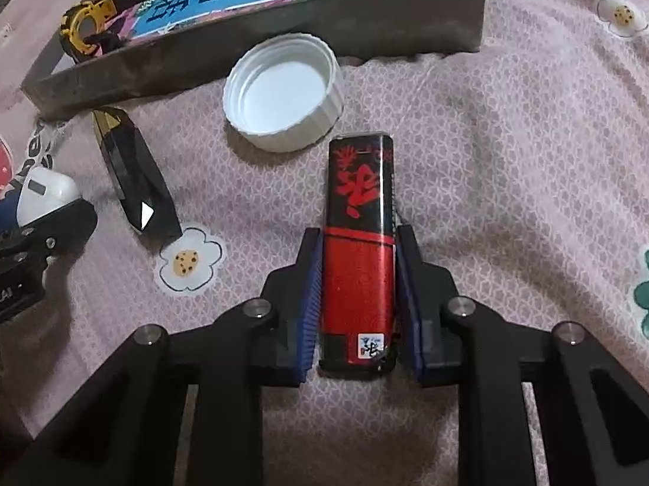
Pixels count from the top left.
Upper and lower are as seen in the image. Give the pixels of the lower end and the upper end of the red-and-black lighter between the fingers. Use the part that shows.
358,376 and 360,133

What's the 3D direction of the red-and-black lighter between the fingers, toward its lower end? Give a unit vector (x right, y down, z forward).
(-0.04, 0.98, -0.22)

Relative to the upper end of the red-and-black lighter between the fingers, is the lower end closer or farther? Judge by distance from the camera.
Closer

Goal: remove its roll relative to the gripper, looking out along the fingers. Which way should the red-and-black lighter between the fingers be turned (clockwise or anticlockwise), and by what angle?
0 deg

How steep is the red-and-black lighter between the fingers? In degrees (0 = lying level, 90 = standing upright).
2 deg

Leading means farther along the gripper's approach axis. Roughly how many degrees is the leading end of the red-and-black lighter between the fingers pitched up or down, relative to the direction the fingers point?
47 deg up

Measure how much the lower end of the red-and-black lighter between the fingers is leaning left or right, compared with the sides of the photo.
0 deg

